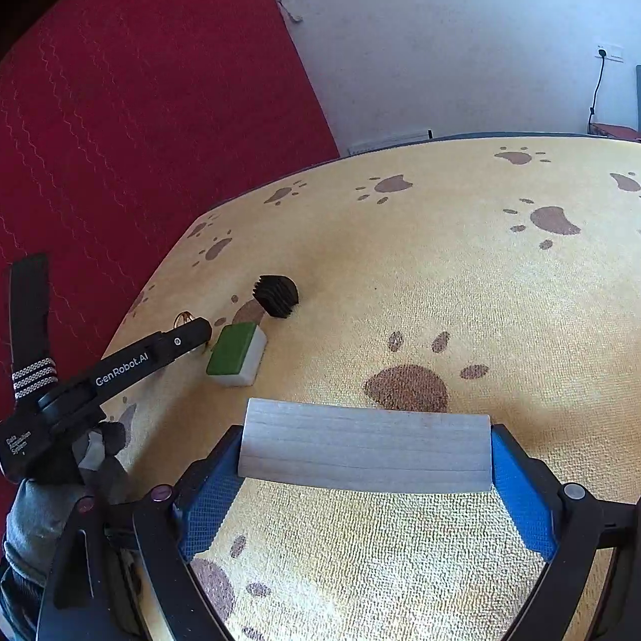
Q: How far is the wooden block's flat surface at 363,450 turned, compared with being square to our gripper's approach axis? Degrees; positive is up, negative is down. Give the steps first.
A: Normal (right, down, forward): (-0.11, -0.50, -0.86)
Fingers: (0.15, -0.19, 0.97)
Result: 41
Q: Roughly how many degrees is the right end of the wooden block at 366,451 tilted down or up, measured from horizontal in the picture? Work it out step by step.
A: Ends: right 492,453; left 241,436
Result: Down by 4 degrees.
